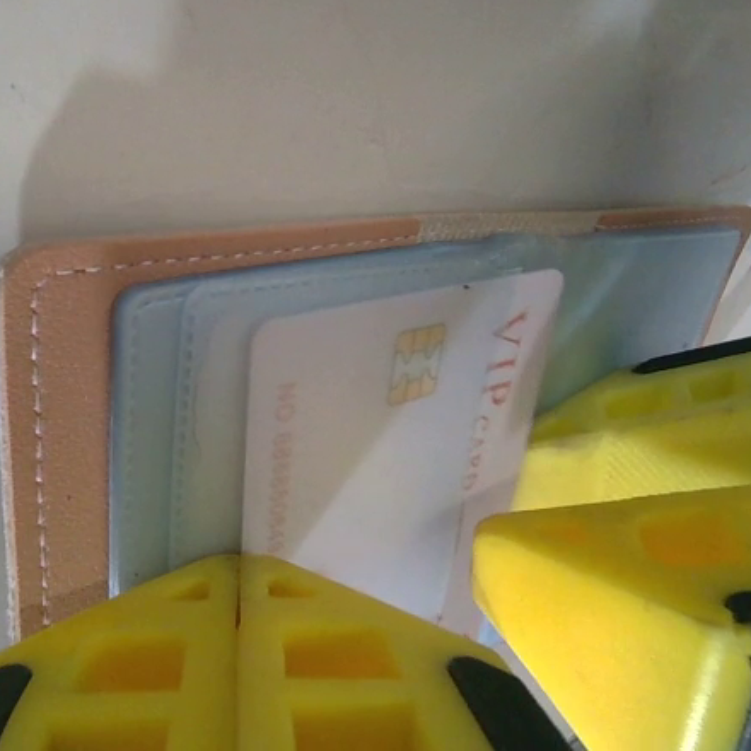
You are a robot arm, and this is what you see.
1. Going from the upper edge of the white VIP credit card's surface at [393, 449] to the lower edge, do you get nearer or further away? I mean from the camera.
Further away.
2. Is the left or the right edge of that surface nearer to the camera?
Left.
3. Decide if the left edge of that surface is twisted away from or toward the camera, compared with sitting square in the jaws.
Toward.
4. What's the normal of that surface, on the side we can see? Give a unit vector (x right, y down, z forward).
x=0.67, y=0.37, z=-0.64
